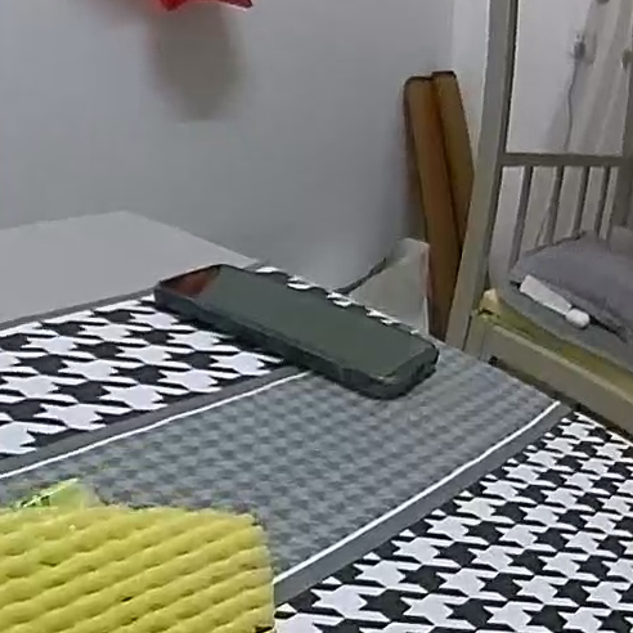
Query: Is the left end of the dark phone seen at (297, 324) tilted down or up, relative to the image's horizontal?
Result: Up.
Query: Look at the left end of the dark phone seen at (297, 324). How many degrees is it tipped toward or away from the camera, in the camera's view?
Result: 24 deg away.
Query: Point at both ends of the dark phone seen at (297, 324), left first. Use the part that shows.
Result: (160, 275) and (431, 378)
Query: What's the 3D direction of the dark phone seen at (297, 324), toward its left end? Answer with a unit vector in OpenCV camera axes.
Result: (-0.87, -0.30, 0.38)
